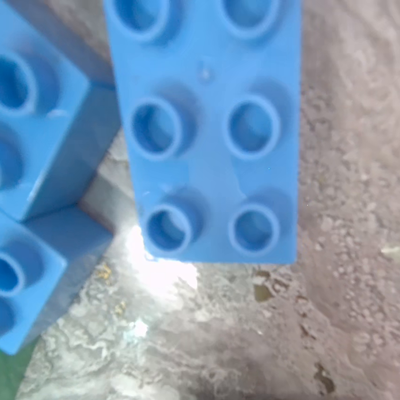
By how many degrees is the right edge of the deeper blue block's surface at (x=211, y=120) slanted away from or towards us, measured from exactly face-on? 13 degrees towards
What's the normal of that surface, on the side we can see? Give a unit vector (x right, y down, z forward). x=-0.26, y=0.20, z=-0.95
